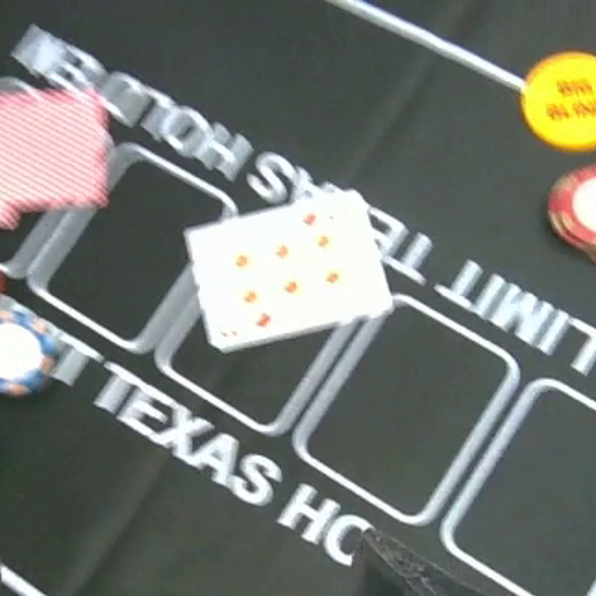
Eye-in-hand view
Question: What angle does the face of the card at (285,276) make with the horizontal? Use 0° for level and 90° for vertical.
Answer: 0 degrees

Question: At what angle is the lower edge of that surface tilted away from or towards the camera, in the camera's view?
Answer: 22 degrees towards

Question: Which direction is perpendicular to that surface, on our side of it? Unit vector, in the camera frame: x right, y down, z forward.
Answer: x=0.04, y=-0.35, z=-0.93

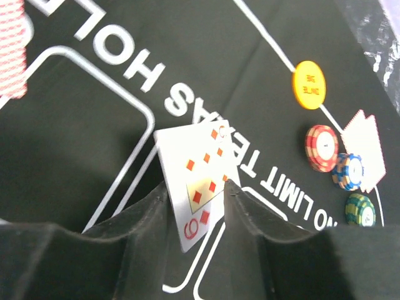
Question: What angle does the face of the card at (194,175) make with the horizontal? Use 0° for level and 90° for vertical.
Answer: 22 degrees

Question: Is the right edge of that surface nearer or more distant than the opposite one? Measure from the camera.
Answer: More distant

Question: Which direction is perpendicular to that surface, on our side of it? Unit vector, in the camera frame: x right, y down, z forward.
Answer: x=0.81, y=-0.09, z=-0.58

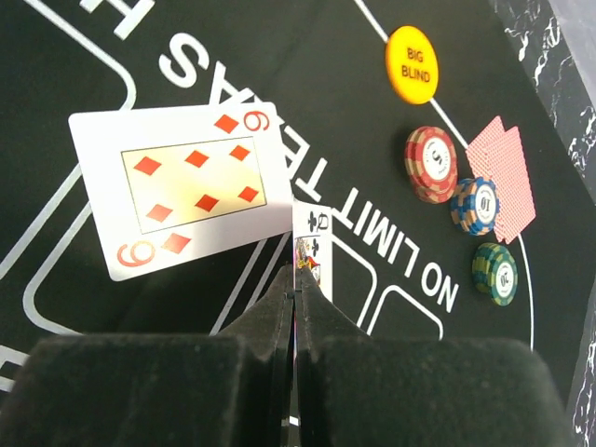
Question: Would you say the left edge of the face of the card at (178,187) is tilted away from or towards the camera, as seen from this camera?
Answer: Towards

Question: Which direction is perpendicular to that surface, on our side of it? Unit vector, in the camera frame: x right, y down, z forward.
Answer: x=0.57, y=-0.01, z=-0.82

